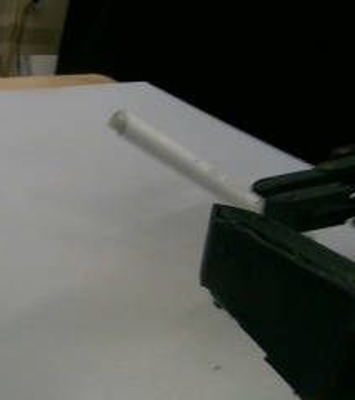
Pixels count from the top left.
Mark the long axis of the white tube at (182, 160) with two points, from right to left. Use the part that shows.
(262, 210) and (112, 117)
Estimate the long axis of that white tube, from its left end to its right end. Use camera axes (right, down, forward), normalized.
(0.69, 0.45, 0.57)
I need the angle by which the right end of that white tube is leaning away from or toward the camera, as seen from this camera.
away by 34 degrees
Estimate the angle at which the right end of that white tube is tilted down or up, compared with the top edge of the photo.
down by 32 degrees
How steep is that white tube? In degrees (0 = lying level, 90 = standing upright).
20 degrees
